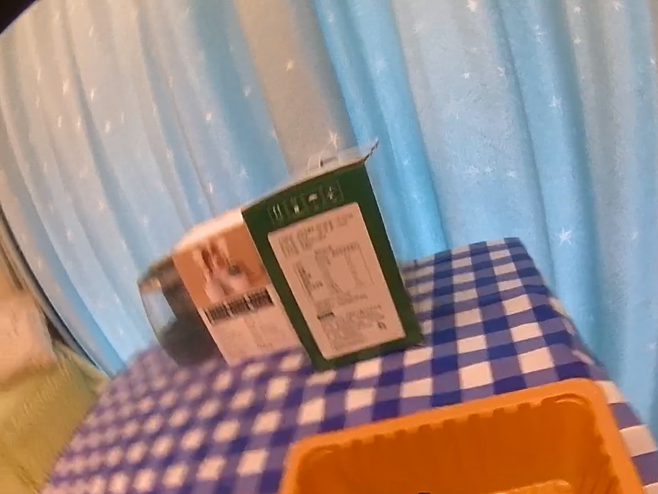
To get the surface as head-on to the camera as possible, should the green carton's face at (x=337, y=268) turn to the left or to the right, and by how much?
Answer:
turn it 8 degrees right
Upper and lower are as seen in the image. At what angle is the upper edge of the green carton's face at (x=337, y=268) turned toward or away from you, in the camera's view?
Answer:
22 degrees toward
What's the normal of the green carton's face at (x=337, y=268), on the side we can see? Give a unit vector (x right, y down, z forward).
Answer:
x=-0.15, y=0.32, z=-0.93
